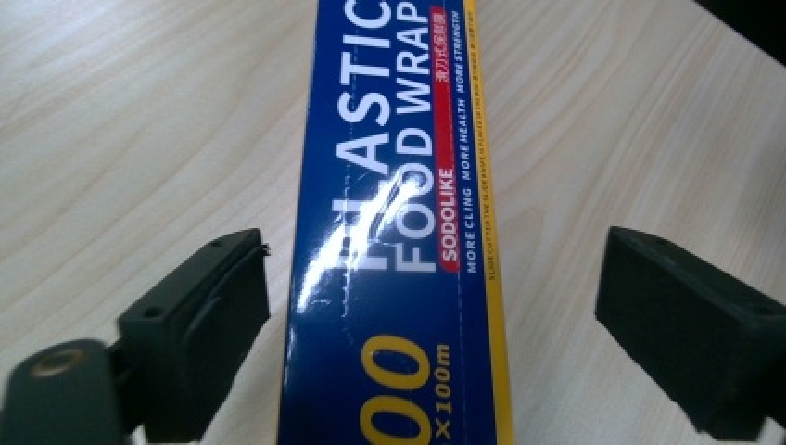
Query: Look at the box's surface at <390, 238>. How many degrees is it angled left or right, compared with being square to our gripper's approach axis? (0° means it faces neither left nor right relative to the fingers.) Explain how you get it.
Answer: Normal (right, down, forward): (0.12, -0.38, -0.92)
Fingers: (0.00, -0.30, 0.95)
Result: 9 deg right
